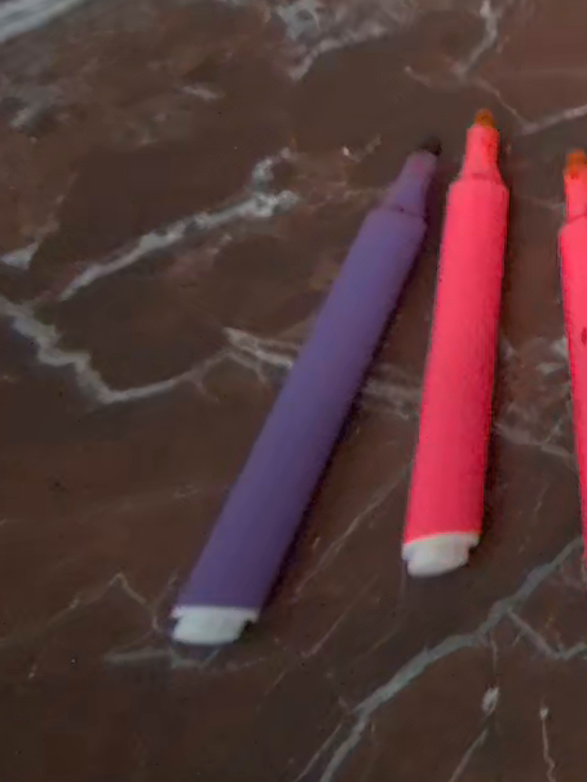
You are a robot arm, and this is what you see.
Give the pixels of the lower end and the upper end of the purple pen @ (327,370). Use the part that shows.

(199,644) and (430,150)

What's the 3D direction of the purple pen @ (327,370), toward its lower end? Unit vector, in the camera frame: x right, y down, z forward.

x=-0.29, y=0.94, z=-0.19

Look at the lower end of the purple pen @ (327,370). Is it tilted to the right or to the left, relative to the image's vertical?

left

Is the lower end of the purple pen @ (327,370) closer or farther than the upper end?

closer

